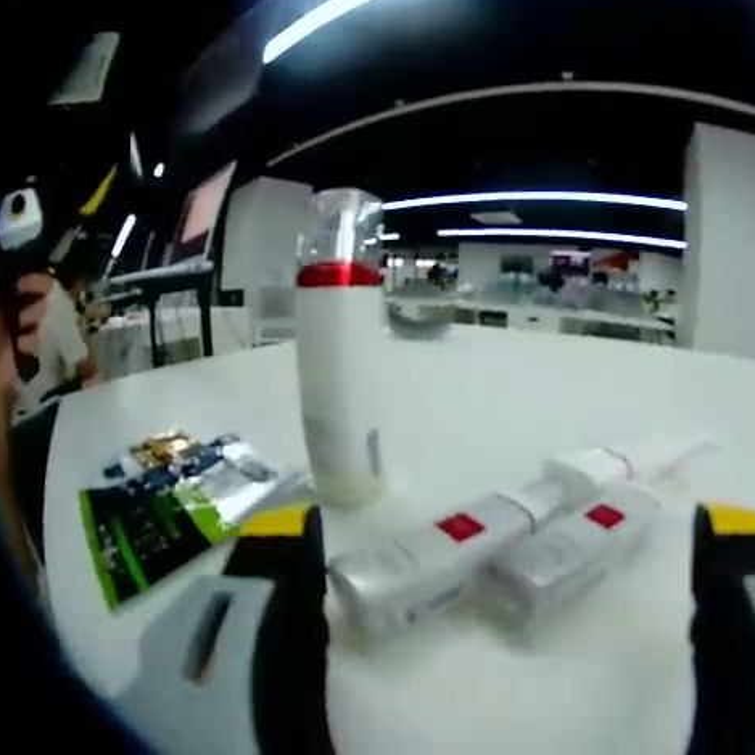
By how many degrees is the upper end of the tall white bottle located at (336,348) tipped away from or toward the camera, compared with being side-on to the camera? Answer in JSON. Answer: {"direction": "toward", "degrees": 7}
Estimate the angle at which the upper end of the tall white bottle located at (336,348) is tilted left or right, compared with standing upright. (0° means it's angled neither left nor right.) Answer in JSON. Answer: {"direction": "none", "degrees": 0}
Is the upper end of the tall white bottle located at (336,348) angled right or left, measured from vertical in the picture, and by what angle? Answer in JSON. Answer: {"direction": "left", "degrees": 1}
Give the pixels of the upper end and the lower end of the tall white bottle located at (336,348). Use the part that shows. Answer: (347,189) and (350,507)
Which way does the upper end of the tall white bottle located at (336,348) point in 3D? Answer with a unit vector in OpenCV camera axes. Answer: [-0.02, -0.98, -0.19]
